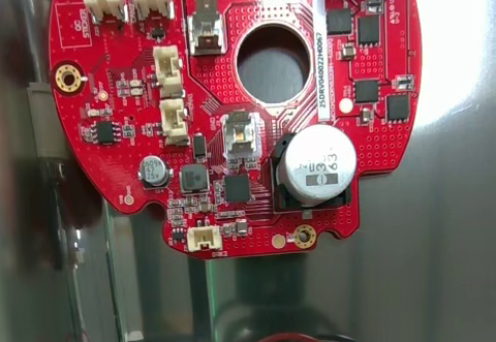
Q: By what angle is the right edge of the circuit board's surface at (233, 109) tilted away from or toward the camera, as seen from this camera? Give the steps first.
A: Normal (right, down, forward): [0.08, -0.20, -0.98]
Result: away from the camera by 3°
